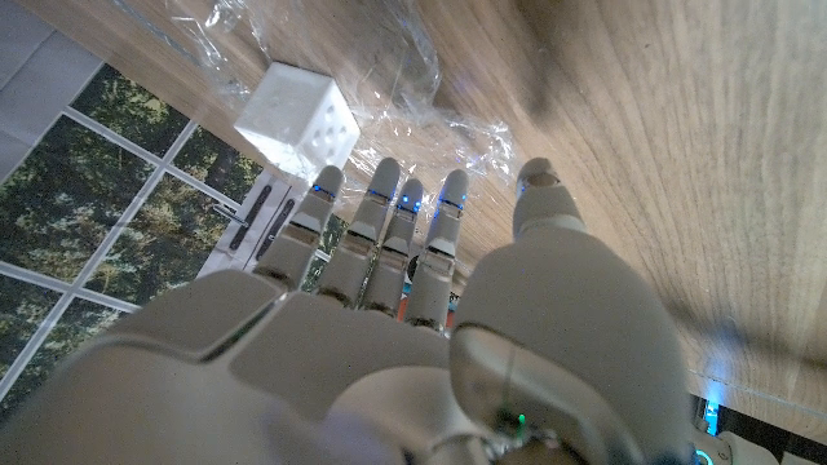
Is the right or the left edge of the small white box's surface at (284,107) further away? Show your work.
Normal (right, down, forward): (-0.13, -0.33, -0.94)
Result: the left edge
